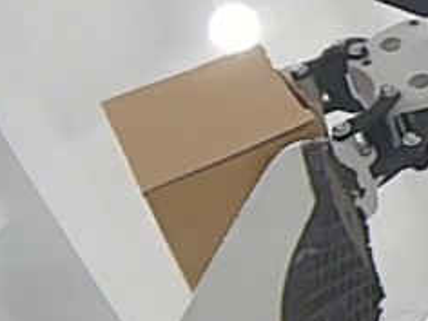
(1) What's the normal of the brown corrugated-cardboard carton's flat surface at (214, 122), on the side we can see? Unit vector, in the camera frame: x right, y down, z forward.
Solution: x=-0.33, y=-0.74, z=-0.59
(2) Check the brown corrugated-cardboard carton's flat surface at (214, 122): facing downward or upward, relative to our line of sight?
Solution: Up
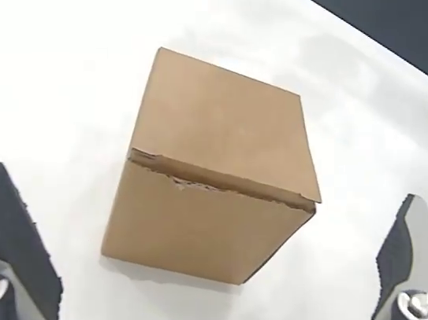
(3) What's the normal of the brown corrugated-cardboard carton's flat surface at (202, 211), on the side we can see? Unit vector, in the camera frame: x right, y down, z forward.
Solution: x=-0.05, y=0.72, z=-0.70
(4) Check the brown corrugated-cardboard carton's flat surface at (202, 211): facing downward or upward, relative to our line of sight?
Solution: Down
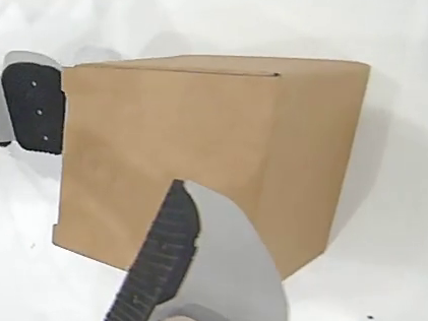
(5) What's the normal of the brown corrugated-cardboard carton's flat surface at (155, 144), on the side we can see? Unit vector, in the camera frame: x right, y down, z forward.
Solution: x=-0.38, y=0.15, z=-0.91
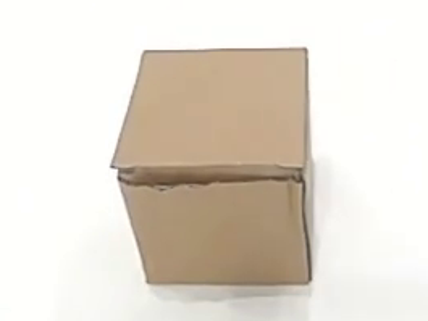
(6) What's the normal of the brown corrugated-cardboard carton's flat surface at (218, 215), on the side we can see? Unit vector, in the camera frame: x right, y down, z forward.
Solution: x=-0.06, y=0.74, z=-0.67
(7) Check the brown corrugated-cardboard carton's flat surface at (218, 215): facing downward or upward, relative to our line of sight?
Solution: Down
